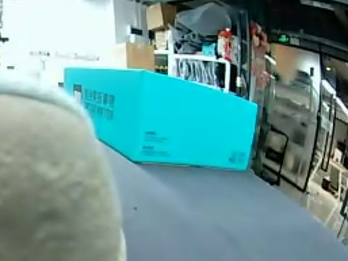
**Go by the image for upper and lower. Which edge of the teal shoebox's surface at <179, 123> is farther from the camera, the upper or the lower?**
The lower edge

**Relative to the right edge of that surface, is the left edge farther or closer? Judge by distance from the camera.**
Closer

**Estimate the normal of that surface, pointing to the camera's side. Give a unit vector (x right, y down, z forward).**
[0.60, 0.24, -0.76]

